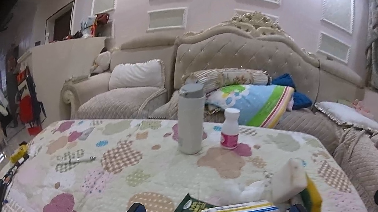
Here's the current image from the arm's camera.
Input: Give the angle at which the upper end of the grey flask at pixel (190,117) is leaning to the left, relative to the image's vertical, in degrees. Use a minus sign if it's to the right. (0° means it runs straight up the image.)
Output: -2
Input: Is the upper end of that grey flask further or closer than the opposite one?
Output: closer
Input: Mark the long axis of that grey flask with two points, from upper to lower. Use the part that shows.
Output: (192,80) and (190,154)
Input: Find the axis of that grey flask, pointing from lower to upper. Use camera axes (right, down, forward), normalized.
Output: x=0.02, y=-0.94, z=-0.33
